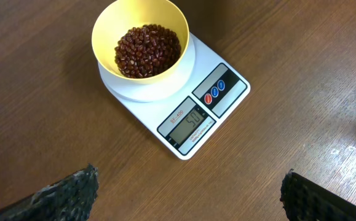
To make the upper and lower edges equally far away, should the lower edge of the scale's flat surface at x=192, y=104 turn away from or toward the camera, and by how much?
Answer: Turn it away from the camera by 12°.
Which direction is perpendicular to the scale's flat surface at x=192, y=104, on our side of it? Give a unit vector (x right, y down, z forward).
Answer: x=0.01, y=-0.17, z=-0.99
